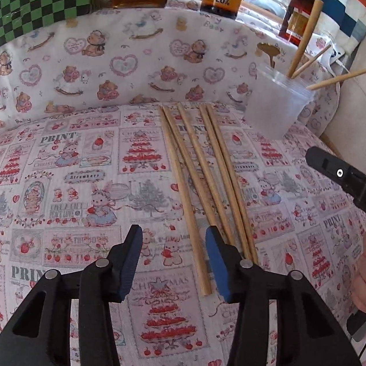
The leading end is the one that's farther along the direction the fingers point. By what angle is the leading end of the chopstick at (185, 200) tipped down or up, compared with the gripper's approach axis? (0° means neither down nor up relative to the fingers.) up by 42 degrees
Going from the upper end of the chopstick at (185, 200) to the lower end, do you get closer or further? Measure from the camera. closer
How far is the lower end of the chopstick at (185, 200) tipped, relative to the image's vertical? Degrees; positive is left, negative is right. -14
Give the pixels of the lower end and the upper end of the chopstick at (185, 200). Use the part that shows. (208, 294) and (160, 106)
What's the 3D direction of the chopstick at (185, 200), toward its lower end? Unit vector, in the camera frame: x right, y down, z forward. x=0.22, y=0.83, z=-0.52
